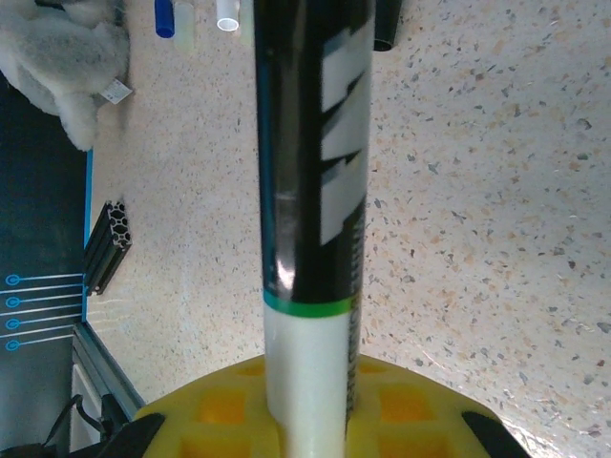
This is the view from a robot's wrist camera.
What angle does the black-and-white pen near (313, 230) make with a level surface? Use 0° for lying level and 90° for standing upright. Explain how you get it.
Ends: lower (308, 457); upper (317, 0)
Axis, upper to lower (right, down, forward): [-0.01, 0.97, 0.24]
Up: [-0.73, 0.00, -0.68]
Result: 9 deg
